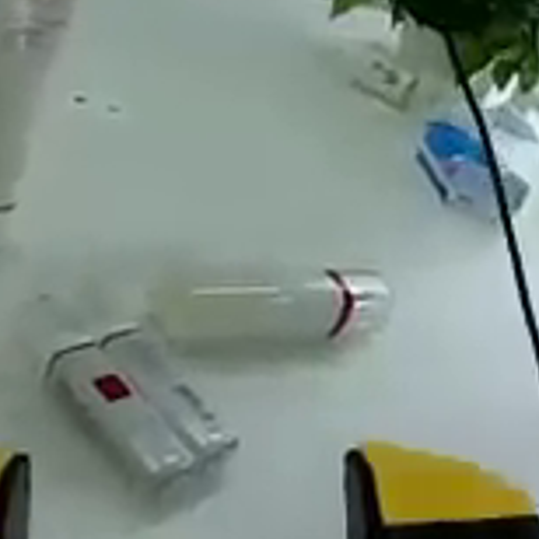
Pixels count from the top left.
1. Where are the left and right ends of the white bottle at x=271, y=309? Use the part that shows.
x=152, y=311 and x=390, y=304
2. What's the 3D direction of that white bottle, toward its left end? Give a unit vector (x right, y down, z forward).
x=-0.84, y=-0.01, z=-0.54
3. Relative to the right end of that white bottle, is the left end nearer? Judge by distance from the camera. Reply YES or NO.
YES
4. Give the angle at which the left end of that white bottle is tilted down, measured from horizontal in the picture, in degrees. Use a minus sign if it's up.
2
